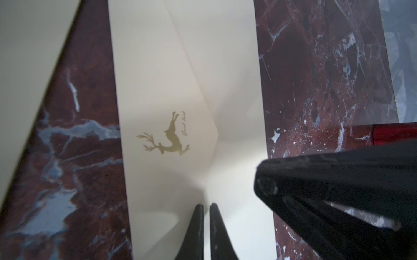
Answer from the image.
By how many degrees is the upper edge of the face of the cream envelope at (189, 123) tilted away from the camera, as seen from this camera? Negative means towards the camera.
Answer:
5
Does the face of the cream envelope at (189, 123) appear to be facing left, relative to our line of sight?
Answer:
No.
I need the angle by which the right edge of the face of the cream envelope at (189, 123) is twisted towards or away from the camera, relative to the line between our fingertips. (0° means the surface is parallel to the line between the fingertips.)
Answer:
28° away from the camera.
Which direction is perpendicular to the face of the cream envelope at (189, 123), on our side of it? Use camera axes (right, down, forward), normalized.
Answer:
x=0.47, y=-0.04, z=-0.88
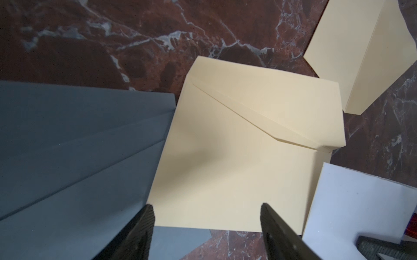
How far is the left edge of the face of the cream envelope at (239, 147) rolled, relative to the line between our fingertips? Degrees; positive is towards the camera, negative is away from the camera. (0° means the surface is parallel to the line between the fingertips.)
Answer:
23
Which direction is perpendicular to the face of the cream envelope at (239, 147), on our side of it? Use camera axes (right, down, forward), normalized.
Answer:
x=0.40, y=0.06, z=-0.92
